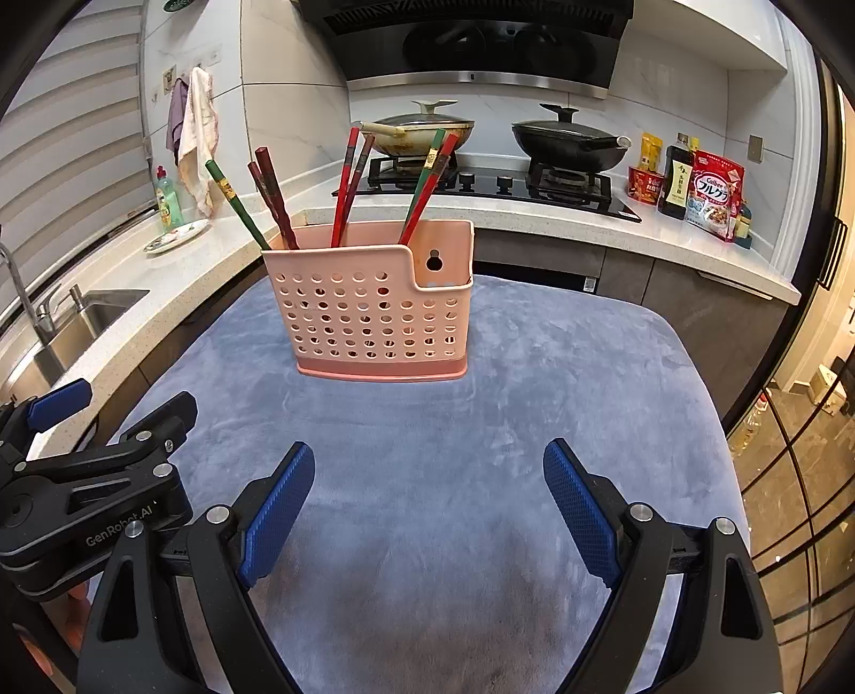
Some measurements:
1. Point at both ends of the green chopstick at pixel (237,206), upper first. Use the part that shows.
(208,160) and (268,251)
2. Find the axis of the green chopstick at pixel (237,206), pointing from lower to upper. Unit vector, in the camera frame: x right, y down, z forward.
(-0.20, -0.53, -0.83)
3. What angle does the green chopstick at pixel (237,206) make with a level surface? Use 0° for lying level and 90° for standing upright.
70 degrees
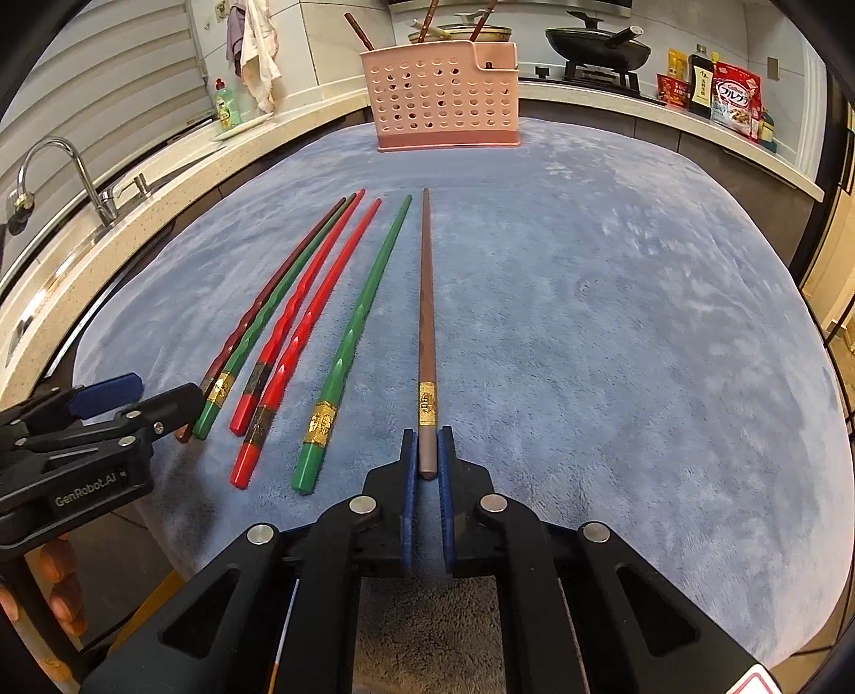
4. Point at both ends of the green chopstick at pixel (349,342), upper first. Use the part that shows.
(410,195) and (300,493)
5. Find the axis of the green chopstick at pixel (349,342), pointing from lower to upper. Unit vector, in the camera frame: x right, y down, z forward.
(0.14, -0.76, 0.63)
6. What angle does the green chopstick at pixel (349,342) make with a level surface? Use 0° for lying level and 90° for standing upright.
1 degree
